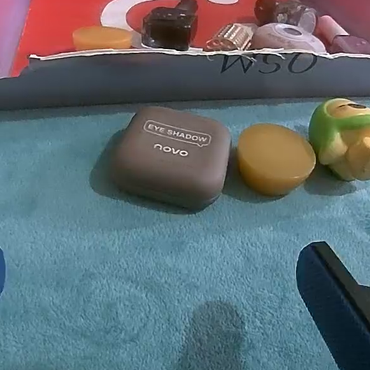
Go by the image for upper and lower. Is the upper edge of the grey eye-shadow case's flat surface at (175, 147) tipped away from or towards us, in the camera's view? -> away
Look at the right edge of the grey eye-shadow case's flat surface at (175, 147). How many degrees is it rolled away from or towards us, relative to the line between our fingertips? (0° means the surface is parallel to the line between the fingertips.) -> 5° away
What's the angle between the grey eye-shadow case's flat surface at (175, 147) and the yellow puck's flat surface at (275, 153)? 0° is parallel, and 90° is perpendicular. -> 2°
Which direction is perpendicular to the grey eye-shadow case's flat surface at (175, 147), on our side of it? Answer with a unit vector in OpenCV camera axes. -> (0.16, -0.66, -0.74)
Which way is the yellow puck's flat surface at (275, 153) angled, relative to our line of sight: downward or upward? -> up
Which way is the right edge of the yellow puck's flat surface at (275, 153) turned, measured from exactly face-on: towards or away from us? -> away
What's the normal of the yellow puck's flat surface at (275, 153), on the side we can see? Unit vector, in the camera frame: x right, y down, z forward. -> (0.14, -0.63, -0.76)
